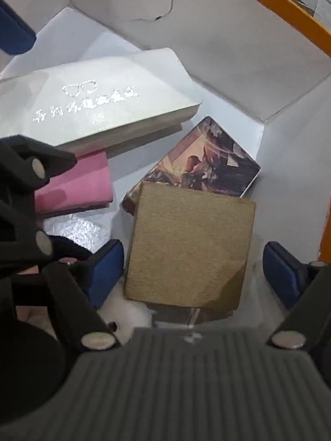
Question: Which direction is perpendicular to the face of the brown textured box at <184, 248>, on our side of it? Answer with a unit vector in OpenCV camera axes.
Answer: [0.14, -0.04, -0.99]

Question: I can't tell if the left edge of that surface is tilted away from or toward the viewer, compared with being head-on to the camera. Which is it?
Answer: Toward the viewer

